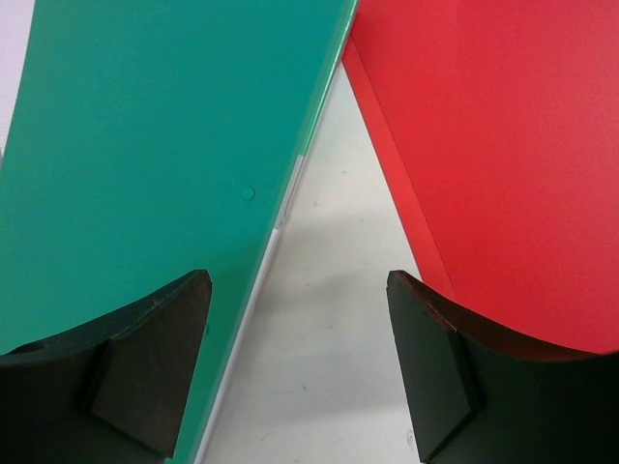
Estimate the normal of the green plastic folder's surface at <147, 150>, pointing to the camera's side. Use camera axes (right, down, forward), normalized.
x=-0.31, y=0.04, z=-0.95
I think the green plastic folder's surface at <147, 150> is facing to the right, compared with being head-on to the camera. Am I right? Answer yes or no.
No.
